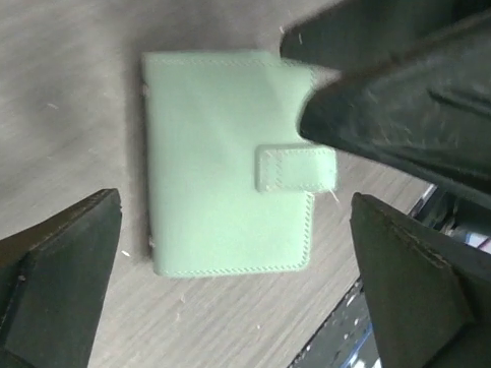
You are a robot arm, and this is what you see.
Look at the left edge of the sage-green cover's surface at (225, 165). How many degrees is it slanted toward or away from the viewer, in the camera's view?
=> 4° toward
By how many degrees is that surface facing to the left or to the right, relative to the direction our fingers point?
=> 8° right
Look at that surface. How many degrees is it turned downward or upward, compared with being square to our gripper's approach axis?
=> 38° up
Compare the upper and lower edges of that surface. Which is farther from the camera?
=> lower
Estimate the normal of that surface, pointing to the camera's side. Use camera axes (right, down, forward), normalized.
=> (0.12, 0.29, -0.95)
